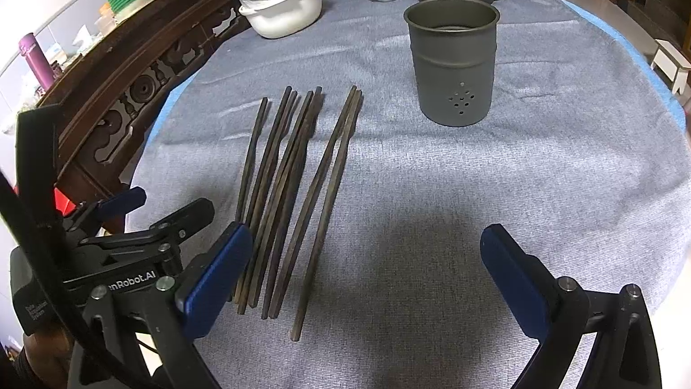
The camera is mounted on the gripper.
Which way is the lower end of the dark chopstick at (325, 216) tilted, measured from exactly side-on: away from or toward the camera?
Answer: Toward the camera.
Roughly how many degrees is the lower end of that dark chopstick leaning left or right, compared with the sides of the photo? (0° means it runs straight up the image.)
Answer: Left by 15 degrees.
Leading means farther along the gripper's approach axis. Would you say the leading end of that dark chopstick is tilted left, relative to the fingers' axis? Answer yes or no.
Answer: No.
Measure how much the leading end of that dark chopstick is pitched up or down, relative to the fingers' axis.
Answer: Up by 37 degrees.
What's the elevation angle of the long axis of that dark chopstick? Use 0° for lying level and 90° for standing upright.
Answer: 2 degrees.
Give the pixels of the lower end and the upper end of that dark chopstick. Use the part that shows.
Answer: (294, 341) and (360, 90)
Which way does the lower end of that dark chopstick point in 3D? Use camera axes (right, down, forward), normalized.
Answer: (-0.21, 0.87, -0.45)
